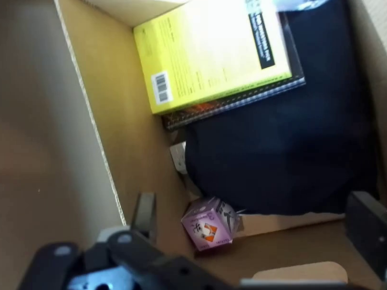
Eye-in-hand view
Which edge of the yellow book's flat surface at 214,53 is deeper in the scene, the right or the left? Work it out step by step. Normal (right, down, forward): [-0.37, -0.01, -0.93]
Result: left
